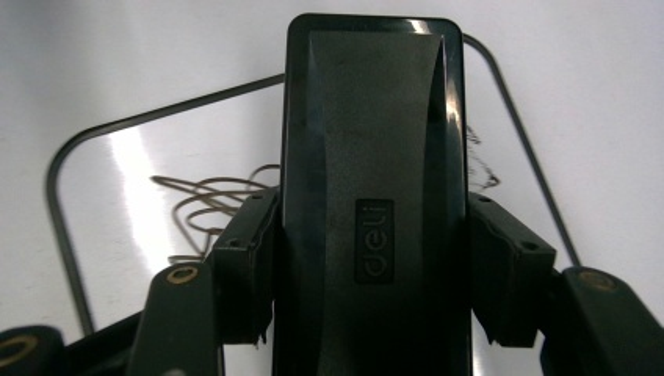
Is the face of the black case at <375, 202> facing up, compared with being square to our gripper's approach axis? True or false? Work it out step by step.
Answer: Normal (right, down, forward): (-0.01, -0.11, -0.99)
Fingers: (-0.01, -0.31, 0.95)
Result: true
